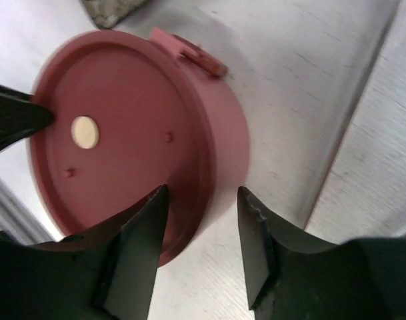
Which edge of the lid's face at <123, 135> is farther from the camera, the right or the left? the left edge
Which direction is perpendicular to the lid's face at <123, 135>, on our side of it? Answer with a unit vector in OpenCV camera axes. [-0.44, 0.15, -0.88]
